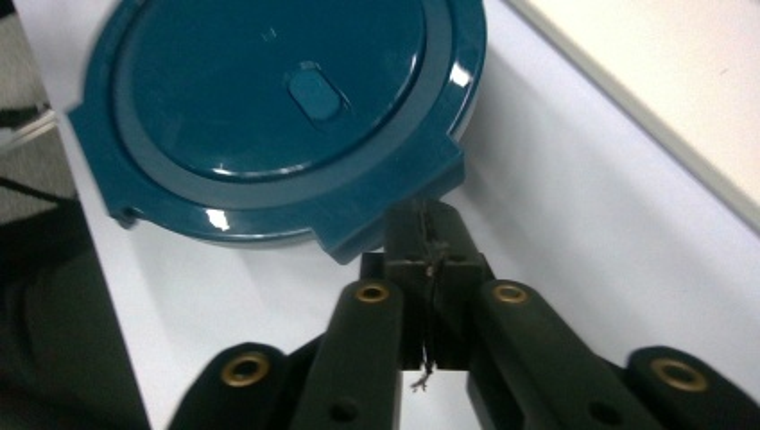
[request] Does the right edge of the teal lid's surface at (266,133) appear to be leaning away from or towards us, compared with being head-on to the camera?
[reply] towards
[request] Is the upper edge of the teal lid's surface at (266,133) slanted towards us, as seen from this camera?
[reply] no
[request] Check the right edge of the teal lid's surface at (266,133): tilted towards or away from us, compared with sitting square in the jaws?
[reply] towards
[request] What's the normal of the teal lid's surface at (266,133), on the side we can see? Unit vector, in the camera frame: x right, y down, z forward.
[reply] x=-0.14, y=-0.30, z=-0.95
